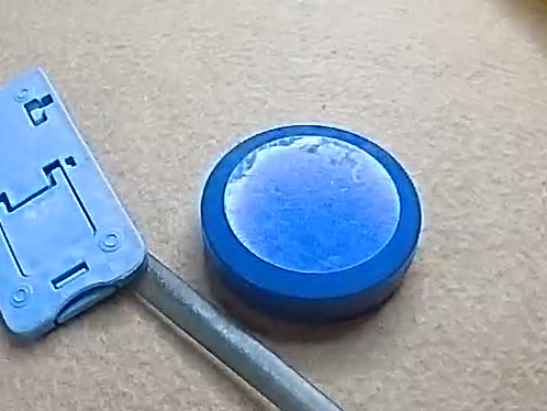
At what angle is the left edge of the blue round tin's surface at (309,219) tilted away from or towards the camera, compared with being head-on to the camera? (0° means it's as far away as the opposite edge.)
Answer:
3 degrees towards the camera.
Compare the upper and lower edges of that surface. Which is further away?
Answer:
The upper edge.
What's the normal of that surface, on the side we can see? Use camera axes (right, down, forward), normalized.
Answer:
[-0.01, -0.57, -0.82]
